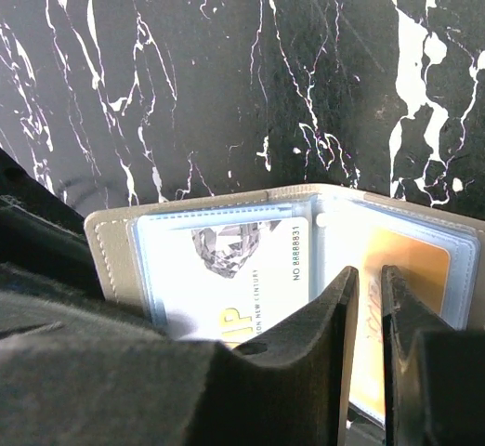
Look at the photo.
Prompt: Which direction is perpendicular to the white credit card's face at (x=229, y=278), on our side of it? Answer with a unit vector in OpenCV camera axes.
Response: [0.23, 0.33, -0.91]

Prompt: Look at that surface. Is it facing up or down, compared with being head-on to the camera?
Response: Down

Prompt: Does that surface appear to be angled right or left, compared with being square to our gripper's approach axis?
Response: Right

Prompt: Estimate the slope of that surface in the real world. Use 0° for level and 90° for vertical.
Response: 63°

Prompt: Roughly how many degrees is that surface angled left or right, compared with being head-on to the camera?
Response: 14° right

